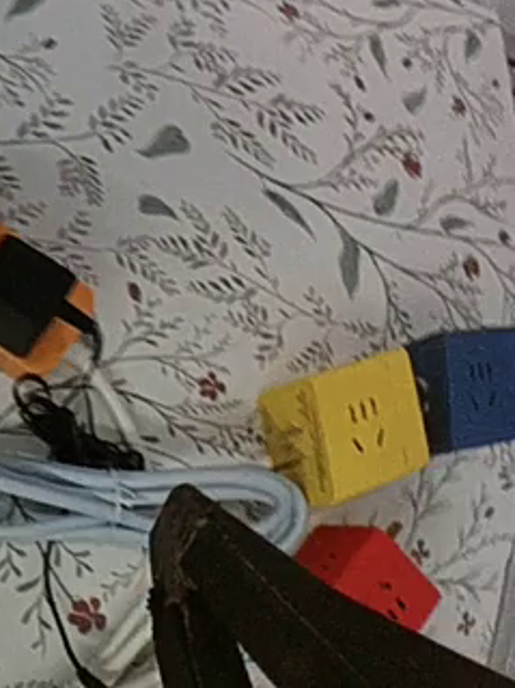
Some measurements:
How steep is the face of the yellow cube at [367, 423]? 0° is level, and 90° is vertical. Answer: 1°
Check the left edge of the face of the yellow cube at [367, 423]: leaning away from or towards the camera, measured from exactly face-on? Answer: towards the camera
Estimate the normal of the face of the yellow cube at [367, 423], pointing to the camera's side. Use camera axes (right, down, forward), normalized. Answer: [0.43, -0.19, -0.88]
